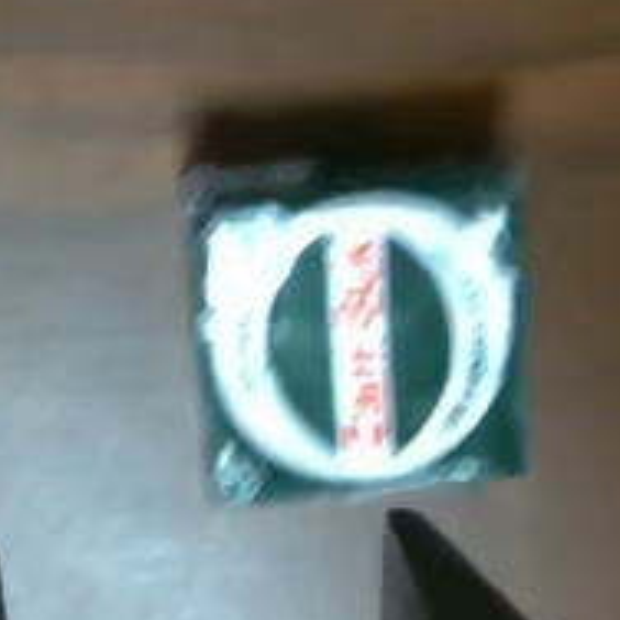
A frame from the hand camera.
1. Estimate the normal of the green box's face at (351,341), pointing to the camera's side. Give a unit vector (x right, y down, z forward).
x=0.15, y=0.30, z=-0.94
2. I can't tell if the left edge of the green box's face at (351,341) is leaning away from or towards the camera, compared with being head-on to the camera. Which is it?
Towards.
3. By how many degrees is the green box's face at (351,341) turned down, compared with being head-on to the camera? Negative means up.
20
